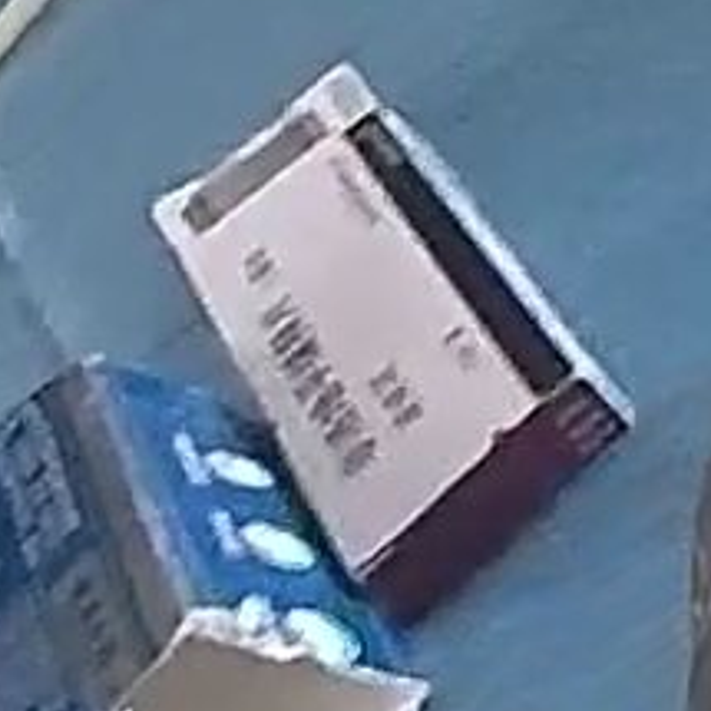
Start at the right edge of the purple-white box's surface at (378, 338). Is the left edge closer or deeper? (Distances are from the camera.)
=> Deeper
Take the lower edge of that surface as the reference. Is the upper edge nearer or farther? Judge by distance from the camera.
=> Farther
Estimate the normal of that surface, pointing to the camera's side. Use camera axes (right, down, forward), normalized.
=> (-0.58, -0.59, -0.57)
